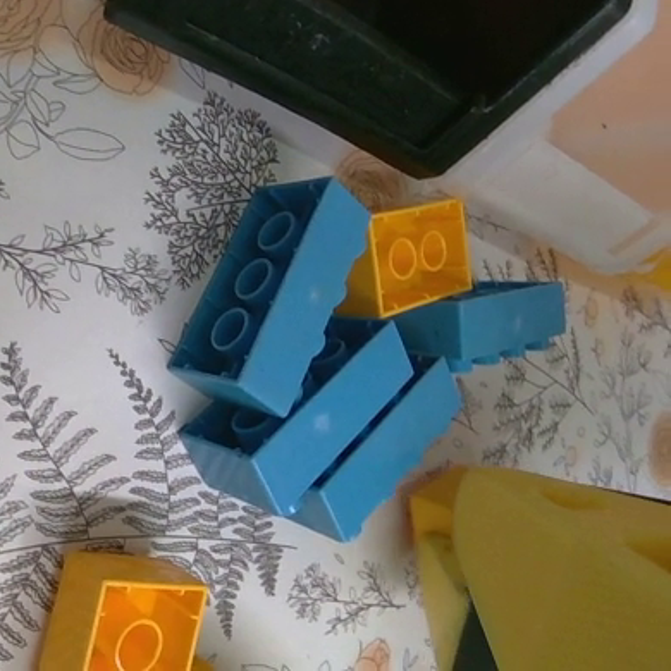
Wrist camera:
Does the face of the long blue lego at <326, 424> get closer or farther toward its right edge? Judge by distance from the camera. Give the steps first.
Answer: Normal (right, down, forward): (0.74, 0.06, -0.68)
Result: farther
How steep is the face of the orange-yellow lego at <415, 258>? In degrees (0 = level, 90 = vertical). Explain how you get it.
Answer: Normal (right, down, forward): (0.73, 0.06, -0.68)
Up: (0.74, 0.07, -0.67)
Result: 1 deg
